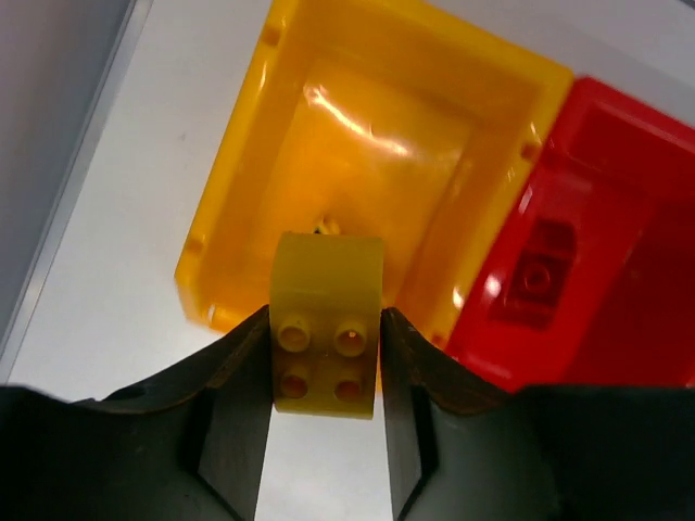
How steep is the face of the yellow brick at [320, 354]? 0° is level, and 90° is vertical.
3 deg

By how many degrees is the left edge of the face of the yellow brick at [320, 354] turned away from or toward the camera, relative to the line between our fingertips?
away from the camera by 3 deg

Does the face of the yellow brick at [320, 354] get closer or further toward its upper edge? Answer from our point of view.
closer

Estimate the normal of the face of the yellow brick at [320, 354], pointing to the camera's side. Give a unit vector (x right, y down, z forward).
(-0.04, 0.25, -0.97)

